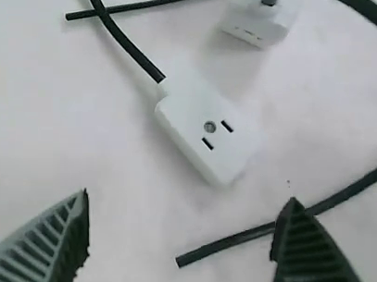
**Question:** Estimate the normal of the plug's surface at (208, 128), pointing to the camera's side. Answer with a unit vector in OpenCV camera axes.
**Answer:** [0.10, -0.19, -0.98]

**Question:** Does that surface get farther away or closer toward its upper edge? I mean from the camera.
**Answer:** Farther away.

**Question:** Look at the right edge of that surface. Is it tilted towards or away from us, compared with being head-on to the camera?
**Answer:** Away.

